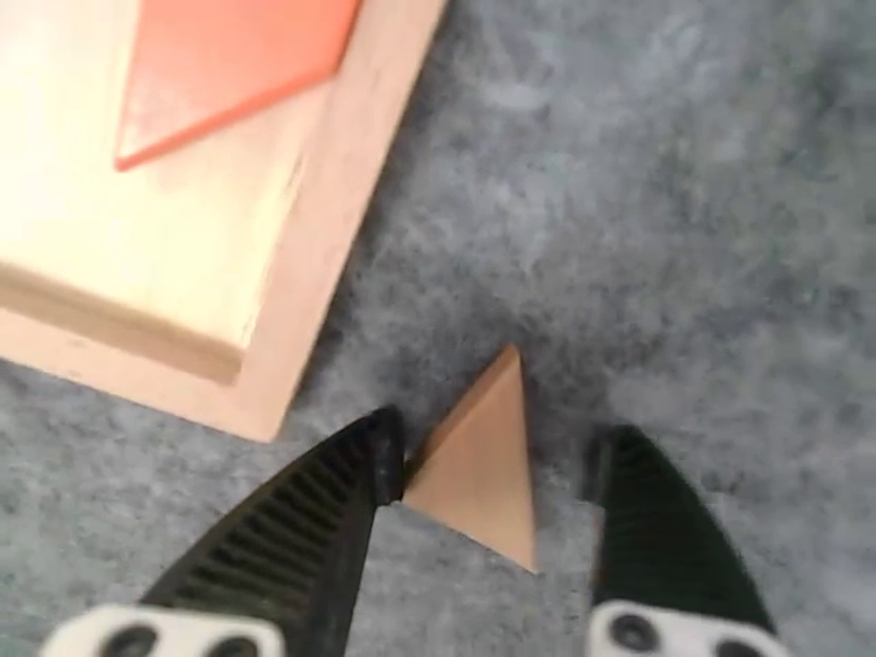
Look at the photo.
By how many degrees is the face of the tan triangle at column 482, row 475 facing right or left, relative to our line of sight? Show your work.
Normal (right, down, forward): x=-0.11, y=0.39, z=-0.92
Result: left by 3 deg

